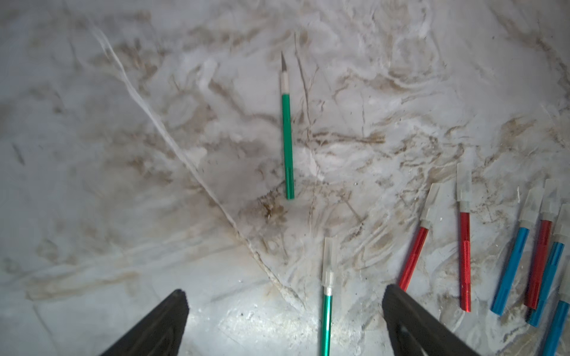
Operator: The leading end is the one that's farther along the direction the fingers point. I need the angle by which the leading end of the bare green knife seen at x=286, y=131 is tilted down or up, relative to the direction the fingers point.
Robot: Up by 58°
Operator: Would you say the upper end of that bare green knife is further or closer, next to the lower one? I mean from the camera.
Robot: Further
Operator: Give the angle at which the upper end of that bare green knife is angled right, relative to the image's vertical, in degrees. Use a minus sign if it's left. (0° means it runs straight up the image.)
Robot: -3
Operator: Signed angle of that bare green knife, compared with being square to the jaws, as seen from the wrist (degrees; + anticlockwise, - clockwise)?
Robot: 3
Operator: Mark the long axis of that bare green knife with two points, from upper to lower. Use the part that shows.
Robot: x=283, y=52 and x=290, y=199
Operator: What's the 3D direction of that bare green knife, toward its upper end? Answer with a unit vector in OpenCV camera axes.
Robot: [-0.05, -0.99, 0.12]
